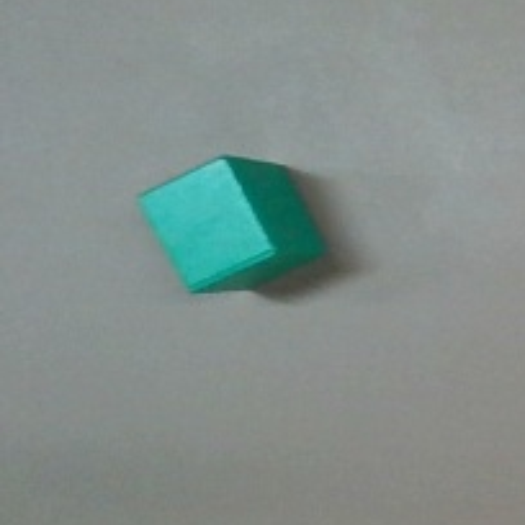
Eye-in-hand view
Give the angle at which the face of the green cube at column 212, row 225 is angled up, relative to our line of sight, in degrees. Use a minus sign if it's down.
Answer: 0
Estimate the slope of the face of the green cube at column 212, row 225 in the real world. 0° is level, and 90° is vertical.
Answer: 0°.
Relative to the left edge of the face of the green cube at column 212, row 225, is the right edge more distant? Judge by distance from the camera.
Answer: Nope.
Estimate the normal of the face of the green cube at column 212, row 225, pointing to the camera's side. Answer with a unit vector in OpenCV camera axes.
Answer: [-0.49, 0.02, -0.87]
